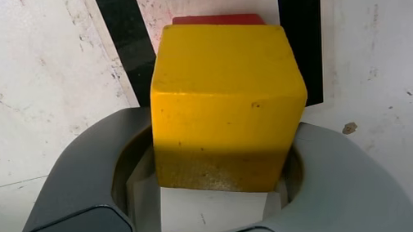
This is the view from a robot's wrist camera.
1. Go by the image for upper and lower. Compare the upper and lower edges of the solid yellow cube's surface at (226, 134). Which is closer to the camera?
The upper edge
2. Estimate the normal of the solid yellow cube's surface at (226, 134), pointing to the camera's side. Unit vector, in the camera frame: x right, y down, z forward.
[0.00, 0.55, -0.83]
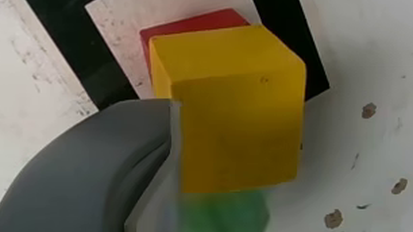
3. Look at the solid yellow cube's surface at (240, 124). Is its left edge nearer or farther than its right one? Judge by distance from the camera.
Nearer
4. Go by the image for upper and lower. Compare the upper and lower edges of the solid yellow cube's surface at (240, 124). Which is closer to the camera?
The upper edge
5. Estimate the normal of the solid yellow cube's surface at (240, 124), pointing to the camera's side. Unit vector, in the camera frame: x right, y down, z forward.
[0.25, 0.39, -0.89]
